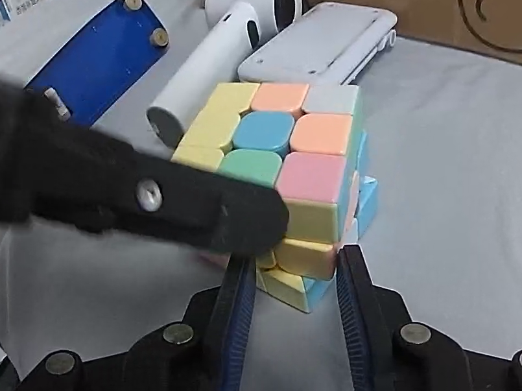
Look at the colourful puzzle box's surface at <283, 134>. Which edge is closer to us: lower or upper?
The lower edge.
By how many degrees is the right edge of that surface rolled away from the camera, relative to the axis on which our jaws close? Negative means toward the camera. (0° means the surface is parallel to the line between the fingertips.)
-7
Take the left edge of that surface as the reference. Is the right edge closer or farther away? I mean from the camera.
Closer.
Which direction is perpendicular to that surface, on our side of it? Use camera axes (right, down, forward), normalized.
(-0.17, -0.60, -0.78)
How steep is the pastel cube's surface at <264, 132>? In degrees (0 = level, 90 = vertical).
2°.
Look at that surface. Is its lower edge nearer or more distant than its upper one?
Nearer.
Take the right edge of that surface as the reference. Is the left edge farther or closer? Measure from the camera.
Farther.
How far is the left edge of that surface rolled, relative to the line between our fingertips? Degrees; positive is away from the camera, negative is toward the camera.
7
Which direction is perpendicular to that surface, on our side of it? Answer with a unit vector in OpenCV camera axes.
(-0.18, -0.61, -0.77)
